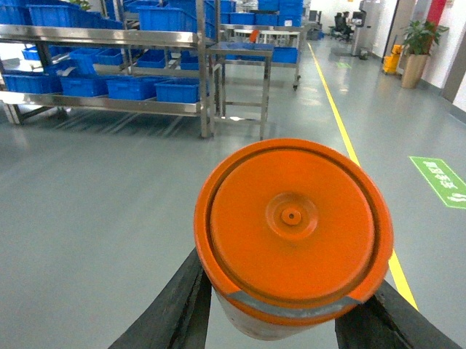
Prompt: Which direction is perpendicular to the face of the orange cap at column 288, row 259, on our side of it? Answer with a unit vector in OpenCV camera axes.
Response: x=-0.07, y=-0.30, z=-0.95

